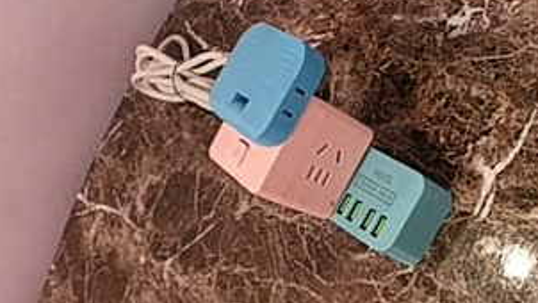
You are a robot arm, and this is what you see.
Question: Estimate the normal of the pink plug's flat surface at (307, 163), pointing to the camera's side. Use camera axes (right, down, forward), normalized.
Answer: [0.54, 0.36, -0.76]

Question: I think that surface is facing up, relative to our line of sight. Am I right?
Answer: Nope

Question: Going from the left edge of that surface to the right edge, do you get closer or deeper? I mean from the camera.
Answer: Deeper

